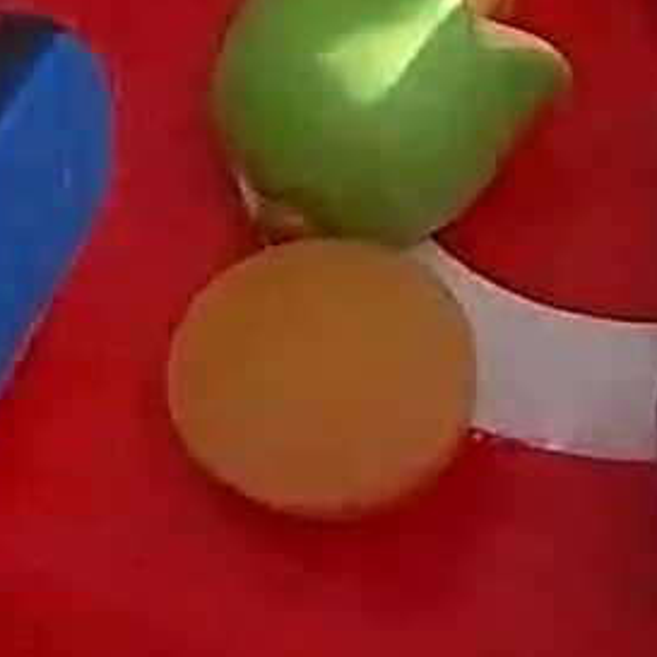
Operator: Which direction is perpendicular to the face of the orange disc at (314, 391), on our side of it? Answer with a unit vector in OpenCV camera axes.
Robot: (-0.20, -0.44, -0.87)
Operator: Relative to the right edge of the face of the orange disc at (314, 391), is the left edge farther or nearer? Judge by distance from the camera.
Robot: farther
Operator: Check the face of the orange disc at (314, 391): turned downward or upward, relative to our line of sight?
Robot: up
